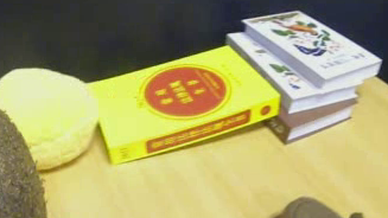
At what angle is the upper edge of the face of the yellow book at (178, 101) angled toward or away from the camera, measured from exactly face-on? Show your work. Normal (right, down, forward): (-0.01, -0.73, -0.69)
Result: away from the camera by 48 deg
